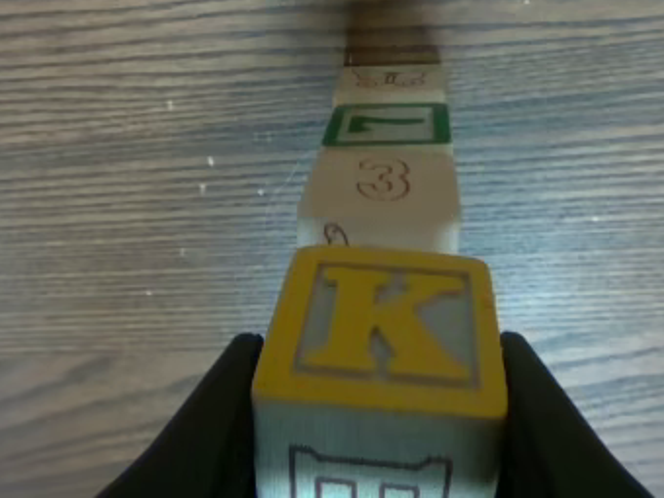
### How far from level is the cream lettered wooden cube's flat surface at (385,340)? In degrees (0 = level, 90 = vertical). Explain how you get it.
Normal (right, down, forward): x=-0.02, y=-0.73, z=-0.69
Up: x=-0.12, y=0.52, z=-0.84
Result: 78°

